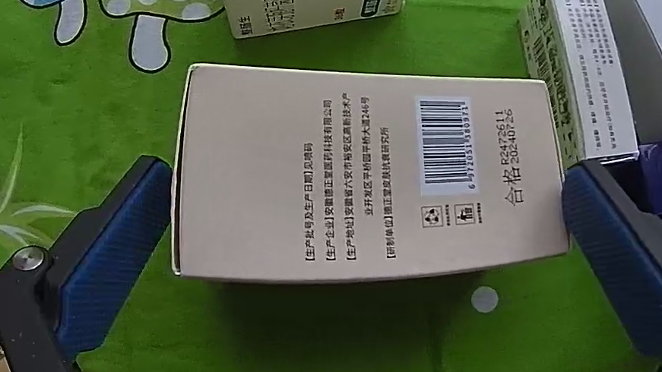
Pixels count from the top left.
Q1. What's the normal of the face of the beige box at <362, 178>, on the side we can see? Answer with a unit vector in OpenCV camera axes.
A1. [0.08, -0.16, -0.98]

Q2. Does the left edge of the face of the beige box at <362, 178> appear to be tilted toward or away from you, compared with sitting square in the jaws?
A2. Toward me

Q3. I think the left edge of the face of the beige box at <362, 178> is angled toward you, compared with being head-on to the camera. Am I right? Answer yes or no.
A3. Yes

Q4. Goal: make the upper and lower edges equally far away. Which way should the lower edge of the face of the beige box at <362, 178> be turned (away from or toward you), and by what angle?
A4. Turn it 11° away from me

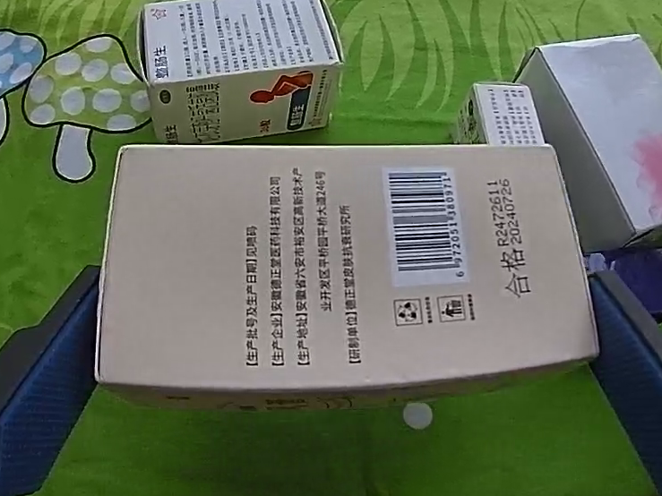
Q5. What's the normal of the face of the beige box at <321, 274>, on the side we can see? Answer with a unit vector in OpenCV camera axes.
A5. [0.07, -0.35, -0.94]

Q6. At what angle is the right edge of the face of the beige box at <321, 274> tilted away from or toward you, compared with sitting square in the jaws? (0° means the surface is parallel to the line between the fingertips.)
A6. 5° away from me

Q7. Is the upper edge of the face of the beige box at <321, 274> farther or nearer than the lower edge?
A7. Farther

